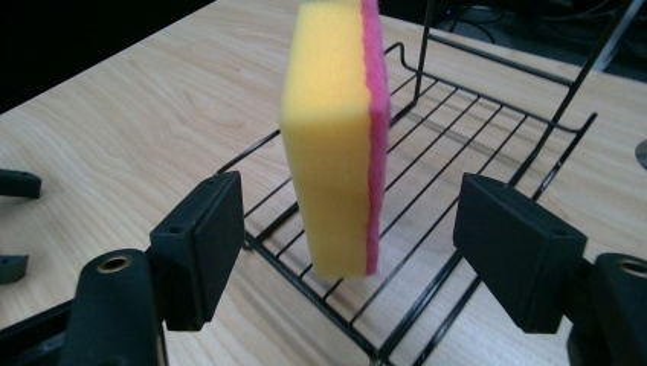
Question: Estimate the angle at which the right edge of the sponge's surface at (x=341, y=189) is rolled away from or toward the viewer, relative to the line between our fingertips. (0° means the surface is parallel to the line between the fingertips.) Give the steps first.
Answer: Normal (right, down, forward): [-0.05, 0.78, -0.62]
Line between the fingertips: [1.00, 0.01, 0.01]
Result: toward the viewer by 3 degrees

